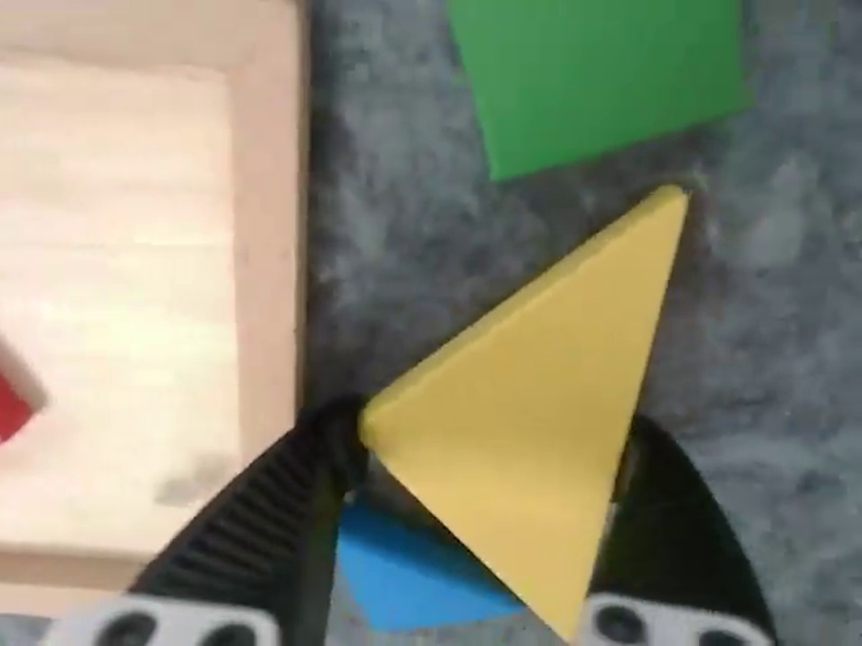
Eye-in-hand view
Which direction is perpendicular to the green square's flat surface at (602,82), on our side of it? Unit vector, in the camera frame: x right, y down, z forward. [0.00, 0.45, -0.89]
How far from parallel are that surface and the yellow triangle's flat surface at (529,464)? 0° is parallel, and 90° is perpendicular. 5 degrees
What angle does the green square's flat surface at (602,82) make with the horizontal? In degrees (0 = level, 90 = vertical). 3 degrees
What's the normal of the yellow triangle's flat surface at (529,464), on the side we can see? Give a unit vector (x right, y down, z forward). [-0.03, 0.38, -0.92]
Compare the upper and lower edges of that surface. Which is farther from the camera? lower
